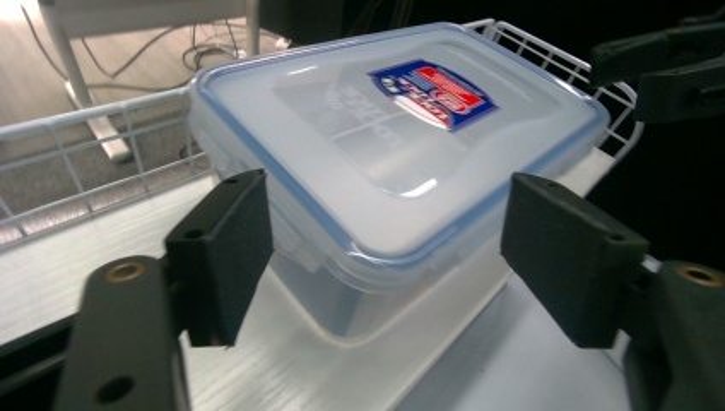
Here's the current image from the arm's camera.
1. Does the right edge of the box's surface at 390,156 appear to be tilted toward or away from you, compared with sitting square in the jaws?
Away.
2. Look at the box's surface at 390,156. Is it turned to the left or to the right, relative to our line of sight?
Right.
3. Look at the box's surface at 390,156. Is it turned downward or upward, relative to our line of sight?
Up.
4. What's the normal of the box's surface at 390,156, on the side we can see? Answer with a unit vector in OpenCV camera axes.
x=0.21, y=-0.65, z=-0.73
